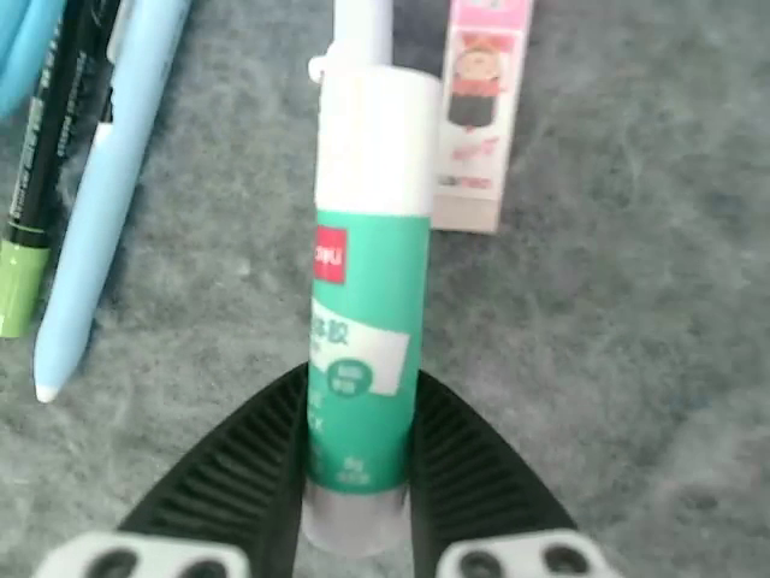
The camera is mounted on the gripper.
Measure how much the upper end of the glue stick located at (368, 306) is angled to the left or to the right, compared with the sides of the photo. 4 degrees to the right
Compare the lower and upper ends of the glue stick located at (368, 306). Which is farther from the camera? The lower end
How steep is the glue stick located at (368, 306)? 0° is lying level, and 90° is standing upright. 2 degrees
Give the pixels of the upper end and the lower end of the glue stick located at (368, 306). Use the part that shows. (384, 66) and (350, 555)
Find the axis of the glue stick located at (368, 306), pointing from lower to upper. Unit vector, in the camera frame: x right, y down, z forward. x=0.07, y=-0.97, z=-0.23
